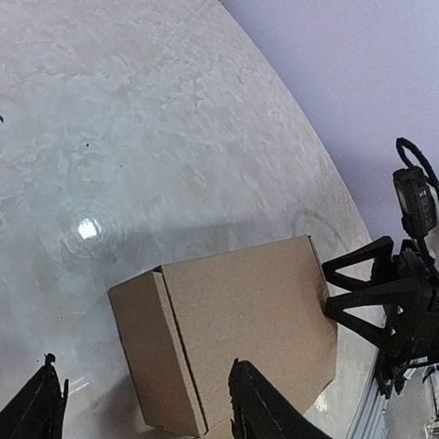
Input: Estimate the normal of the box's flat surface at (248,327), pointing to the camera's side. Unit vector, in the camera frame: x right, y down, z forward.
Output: x=0.72, y=-0.33, z=-0.61
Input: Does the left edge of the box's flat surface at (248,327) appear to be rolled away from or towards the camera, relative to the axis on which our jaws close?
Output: towards the camera
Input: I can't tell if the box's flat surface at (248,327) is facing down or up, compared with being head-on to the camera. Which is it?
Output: up
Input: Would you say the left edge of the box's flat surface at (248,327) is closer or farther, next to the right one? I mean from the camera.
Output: closer
